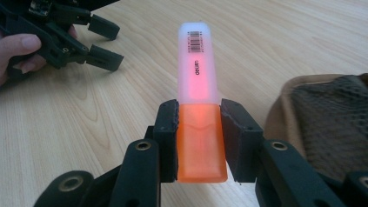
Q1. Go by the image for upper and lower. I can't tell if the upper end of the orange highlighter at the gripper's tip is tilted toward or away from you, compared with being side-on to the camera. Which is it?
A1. away from me

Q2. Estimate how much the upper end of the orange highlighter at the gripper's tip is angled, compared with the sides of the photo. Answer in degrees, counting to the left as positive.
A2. 3

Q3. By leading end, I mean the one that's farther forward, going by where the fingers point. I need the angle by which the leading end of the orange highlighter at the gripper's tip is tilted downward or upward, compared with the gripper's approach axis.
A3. upward by 45 degrees

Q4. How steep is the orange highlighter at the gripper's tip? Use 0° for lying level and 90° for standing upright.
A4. 10 degrees

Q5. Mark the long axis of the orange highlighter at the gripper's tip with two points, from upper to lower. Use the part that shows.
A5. <193, 22> and <203, 182>

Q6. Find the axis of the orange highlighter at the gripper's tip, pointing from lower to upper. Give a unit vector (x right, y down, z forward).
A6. (-0.02, -0.89, 0.46)

